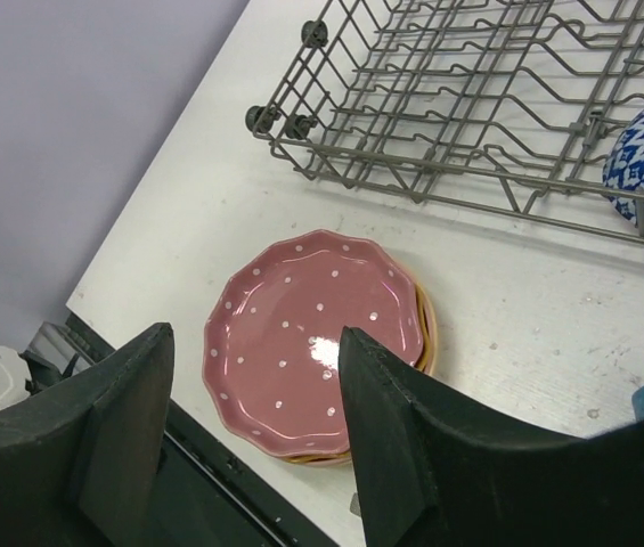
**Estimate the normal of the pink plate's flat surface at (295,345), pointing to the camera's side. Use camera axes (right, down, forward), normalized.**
[-0.37, -0.42, -0.83]

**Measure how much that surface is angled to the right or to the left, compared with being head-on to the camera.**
26 degrees left

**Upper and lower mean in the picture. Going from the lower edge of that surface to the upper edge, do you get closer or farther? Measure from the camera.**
farther

